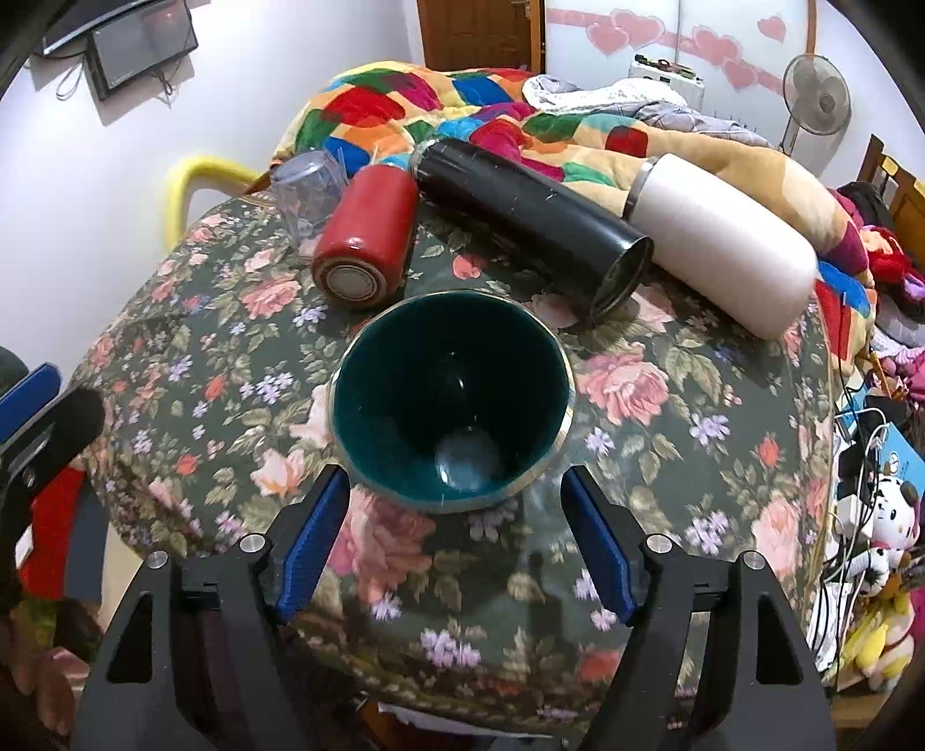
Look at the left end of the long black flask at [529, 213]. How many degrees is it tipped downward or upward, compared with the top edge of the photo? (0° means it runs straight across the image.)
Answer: 33° up
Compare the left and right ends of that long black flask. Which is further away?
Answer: Left
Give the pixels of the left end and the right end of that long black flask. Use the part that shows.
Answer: [416, 149] and [632, 291]
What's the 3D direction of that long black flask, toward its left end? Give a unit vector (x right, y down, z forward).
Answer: x=-0.58, y=-0.69, z=0.43
